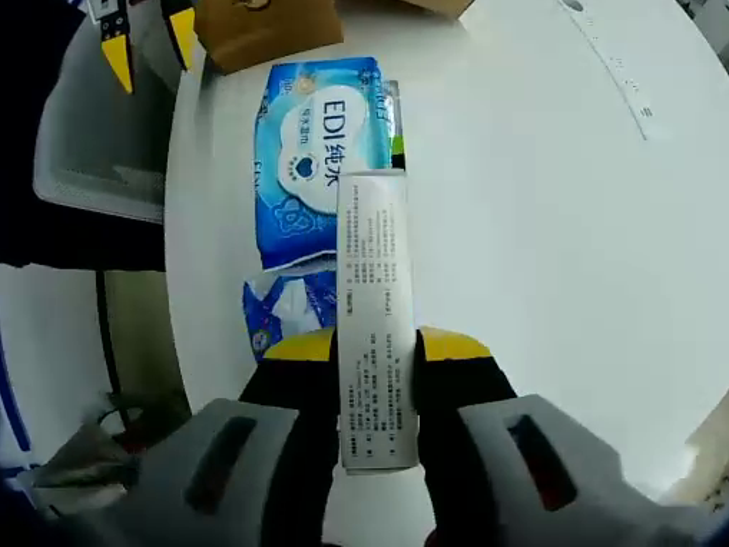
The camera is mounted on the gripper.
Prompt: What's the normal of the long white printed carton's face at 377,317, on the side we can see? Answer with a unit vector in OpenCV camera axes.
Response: (-0.05, -0.19, -0.98)

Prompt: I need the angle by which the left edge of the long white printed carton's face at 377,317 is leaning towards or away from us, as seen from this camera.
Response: 0 degrees

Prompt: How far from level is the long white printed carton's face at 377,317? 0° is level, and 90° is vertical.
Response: 9 degrees

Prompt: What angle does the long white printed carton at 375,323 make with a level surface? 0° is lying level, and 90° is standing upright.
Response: 8 degrees

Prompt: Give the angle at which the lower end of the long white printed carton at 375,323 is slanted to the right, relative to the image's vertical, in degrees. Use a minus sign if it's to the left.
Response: 2

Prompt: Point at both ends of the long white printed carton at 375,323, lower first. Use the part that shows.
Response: 382,473 and 370,170

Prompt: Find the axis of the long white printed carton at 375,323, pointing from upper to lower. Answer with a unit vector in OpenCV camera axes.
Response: (0.02, 0.98, -0.19)

